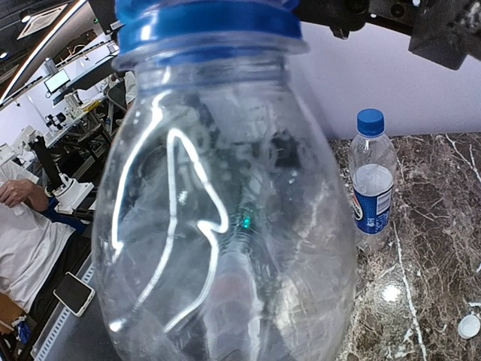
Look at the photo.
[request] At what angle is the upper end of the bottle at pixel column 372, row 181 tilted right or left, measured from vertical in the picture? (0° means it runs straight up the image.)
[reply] Left by 1°.
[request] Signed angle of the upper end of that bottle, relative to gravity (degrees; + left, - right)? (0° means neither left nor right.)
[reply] 0
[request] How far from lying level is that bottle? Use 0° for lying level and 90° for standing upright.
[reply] 84°.
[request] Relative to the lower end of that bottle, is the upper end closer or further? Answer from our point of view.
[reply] Closer.
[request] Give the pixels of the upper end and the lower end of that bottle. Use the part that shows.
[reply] column 367, row 109 and column 371, row 254
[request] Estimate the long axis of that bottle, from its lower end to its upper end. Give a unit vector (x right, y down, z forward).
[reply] [-0.31, -0.80, -0.51]
